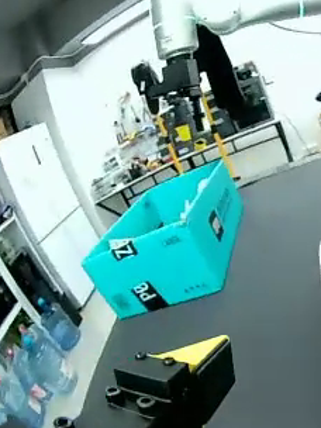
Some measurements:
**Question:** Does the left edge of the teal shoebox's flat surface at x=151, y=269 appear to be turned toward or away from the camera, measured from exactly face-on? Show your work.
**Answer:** Normal (right, down, forward): x=-0.33, y=0.42, z=-0.84
Result: away from the camera

